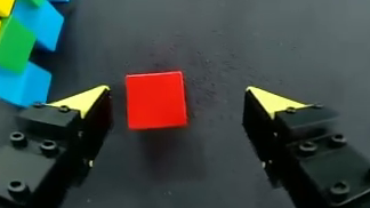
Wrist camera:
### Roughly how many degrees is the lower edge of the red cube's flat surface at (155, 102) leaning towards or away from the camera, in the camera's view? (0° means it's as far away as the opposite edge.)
5 degrees towards the camera

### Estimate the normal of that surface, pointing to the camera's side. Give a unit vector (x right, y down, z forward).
(-0.02, -0.07, -1.00)

